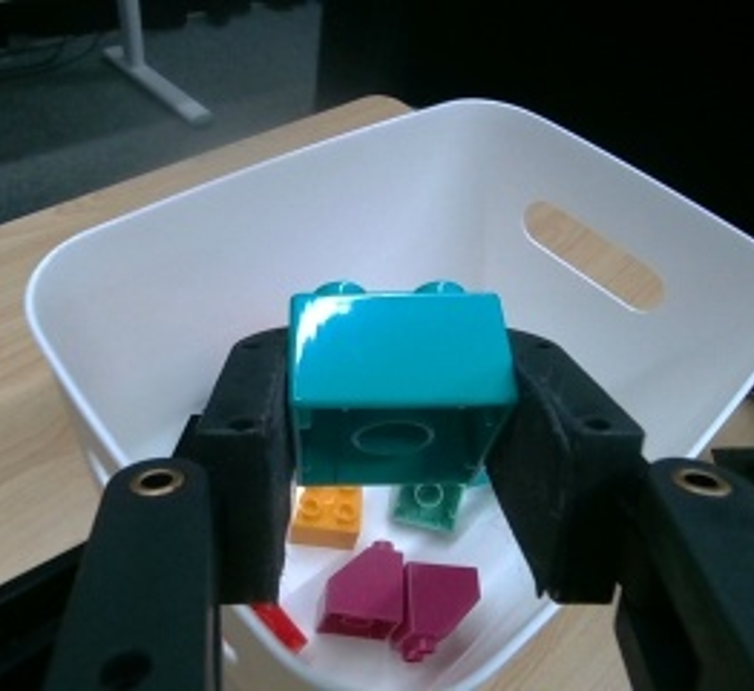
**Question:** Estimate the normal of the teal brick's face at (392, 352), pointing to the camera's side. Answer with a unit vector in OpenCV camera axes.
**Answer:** (0.08, -0.49, -0.87)

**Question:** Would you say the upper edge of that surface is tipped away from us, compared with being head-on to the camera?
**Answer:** yes

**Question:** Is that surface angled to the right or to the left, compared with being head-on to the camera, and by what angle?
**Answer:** 7° to the right

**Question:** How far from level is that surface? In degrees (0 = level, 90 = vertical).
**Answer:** 14°

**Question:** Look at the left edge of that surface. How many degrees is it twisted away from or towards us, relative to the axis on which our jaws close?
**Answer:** 1° towards us

